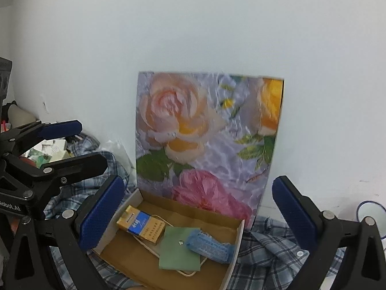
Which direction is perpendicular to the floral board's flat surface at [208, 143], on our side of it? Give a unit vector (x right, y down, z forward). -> x=-0.47, y=0.22, z=-0.86
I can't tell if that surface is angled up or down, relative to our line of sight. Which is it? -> down
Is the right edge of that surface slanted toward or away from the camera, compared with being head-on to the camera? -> toward the camera
